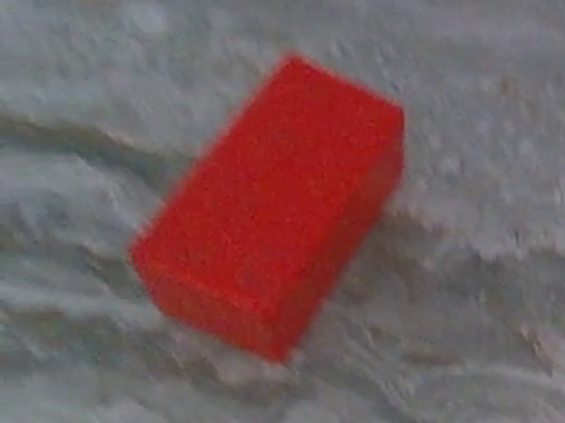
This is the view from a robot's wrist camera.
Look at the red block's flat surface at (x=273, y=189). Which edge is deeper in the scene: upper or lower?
upper
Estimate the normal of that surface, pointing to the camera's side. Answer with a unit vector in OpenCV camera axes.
(-0.05, -0.46, -0.89)
